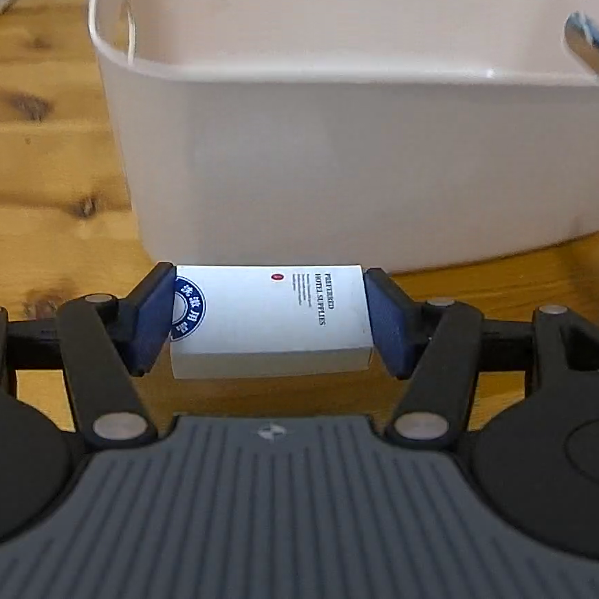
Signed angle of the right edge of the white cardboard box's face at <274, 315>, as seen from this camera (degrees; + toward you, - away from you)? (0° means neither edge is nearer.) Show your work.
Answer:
Normal (right, down, forward): x=0.10, y=-0.23, z=-0.97
Result: -3
